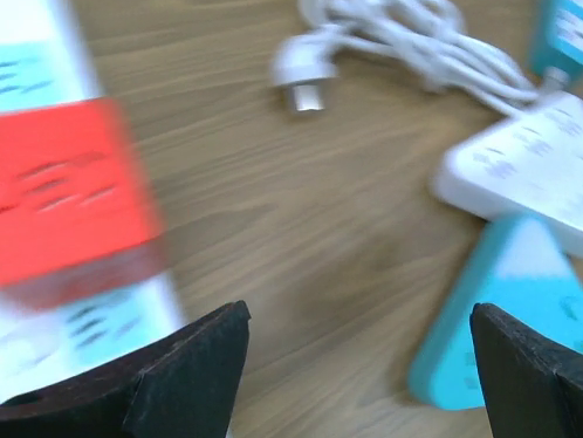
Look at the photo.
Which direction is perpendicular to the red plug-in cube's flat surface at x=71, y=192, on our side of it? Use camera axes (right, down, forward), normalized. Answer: x=0.24, y=-0.29, z=-0.93
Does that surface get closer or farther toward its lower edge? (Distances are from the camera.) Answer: Closer.
